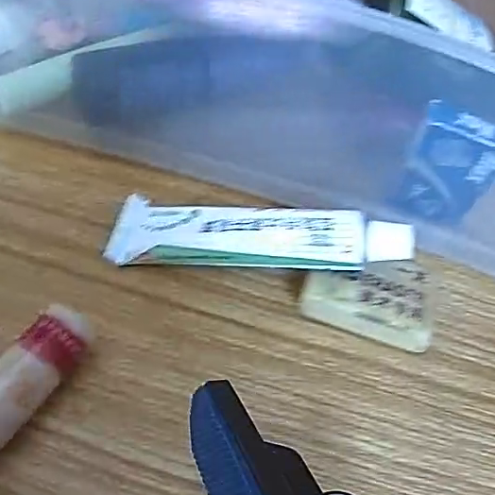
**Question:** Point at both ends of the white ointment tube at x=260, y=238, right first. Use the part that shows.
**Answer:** x=414, y=244 and x=103, y=233

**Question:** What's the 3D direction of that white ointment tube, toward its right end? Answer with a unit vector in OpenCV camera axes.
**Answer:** (0.96, 0.04, -0.29)

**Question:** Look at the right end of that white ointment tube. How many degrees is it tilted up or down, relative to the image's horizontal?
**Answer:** down by 2°

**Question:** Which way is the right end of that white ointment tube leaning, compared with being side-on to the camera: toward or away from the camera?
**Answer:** toward

